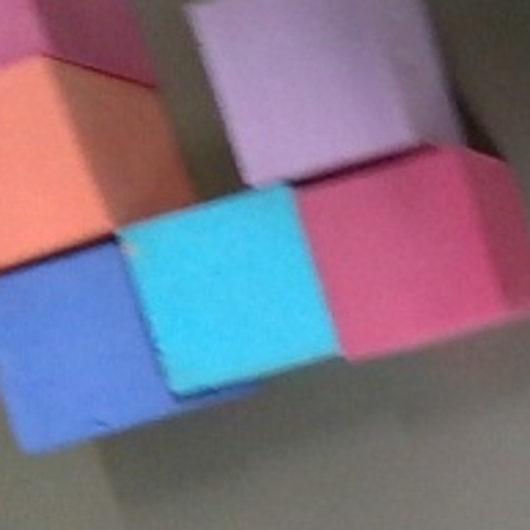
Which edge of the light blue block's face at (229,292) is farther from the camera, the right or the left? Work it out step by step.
Normal (right, down, forward): (-0.47, -0.03, -0.88)
Result: The left edge.
